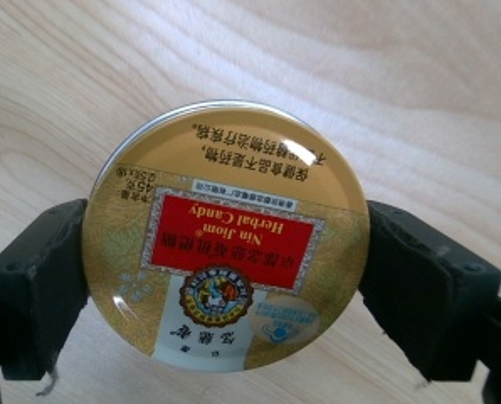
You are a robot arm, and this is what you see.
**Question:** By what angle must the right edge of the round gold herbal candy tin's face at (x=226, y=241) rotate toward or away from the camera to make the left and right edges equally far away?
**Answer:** turn it 7° toward the camera

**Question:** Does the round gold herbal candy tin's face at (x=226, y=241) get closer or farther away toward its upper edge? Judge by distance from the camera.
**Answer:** closer

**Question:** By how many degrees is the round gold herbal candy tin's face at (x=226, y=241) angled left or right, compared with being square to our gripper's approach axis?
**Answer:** 1° right

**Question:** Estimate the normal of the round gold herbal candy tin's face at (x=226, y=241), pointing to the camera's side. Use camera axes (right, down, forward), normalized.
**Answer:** (0.18, 0.30, -0.94)

